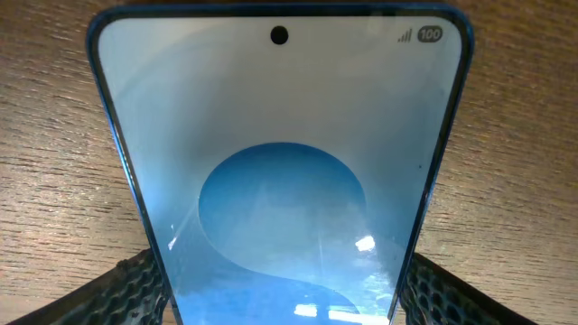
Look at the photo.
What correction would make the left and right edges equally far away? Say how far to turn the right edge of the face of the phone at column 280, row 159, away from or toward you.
0 deg

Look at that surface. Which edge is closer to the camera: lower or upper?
upper

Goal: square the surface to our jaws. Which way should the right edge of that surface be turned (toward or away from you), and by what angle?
turn it toward me by 2 deg

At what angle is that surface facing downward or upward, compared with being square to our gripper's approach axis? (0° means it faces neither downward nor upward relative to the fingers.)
up by 1 deg

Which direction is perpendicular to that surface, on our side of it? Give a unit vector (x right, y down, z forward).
x=0.02, y=0.42, z=-0.91

